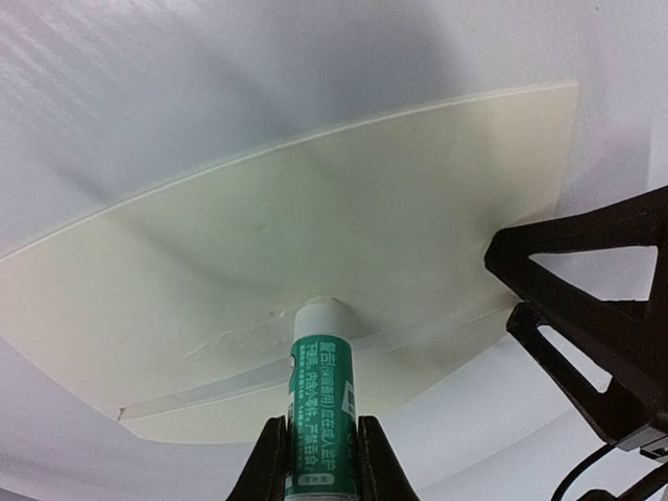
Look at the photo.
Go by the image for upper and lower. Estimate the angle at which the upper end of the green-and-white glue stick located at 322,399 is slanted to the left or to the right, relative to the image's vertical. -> 0°
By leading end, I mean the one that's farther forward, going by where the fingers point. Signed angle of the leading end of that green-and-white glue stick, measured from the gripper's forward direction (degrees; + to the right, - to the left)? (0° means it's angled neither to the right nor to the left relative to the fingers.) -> 1
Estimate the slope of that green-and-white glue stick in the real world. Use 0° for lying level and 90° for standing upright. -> 77°
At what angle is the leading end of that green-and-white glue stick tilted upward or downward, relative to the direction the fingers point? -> 14° up
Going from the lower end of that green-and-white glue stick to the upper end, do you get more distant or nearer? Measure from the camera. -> more distant
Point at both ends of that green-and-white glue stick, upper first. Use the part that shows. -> 323,298 and 322,500
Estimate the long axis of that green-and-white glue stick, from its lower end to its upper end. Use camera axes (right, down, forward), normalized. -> (-0.02, -0.65, 0.76)
